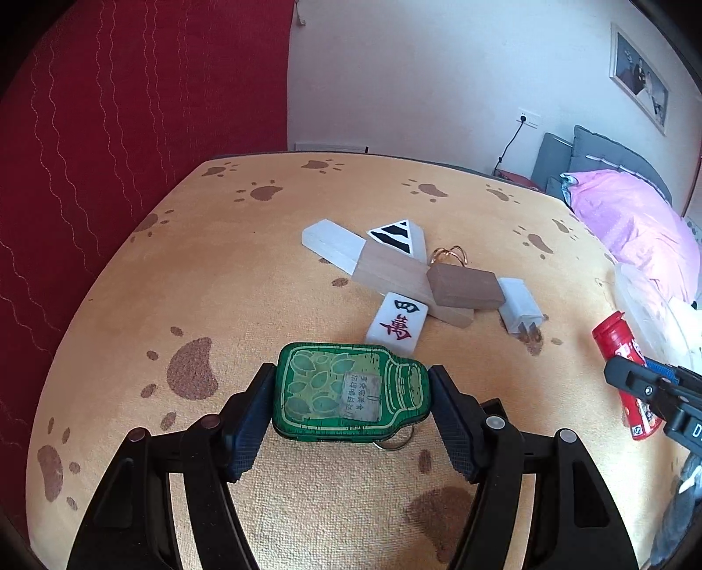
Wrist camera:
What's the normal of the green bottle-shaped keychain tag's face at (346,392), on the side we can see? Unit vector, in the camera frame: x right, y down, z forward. [0.05, -0.65, -0.75]
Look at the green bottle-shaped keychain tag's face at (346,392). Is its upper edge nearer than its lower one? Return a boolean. false
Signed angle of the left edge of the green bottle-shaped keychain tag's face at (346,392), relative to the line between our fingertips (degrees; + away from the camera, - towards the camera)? -2
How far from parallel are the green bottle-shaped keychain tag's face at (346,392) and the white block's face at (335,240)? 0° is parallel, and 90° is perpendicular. 3 degrees
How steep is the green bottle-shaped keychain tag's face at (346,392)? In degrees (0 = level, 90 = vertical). 5 degrees
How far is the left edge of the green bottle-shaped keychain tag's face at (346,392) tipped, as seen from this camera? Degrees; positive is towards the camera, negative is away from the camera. 2
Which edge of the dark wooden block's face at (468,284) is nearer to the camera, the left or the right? the left edge
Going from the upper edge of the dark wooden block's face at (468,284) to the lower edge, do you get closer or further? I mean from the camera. closer
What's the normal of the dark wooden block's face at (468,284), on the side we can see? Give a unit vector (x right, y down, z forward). [0.28, -0.52, -0.81]
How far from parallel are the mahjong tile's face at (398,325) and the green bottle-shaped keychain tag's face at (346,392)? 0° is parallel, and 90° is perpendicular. 5 degrees
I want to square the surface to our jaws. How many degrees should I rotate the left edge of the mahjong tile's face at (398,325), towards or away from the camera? turn it 4 degrees away from the camera
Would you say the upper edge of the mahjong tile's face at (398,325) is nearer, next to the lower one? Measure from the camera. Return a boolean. false
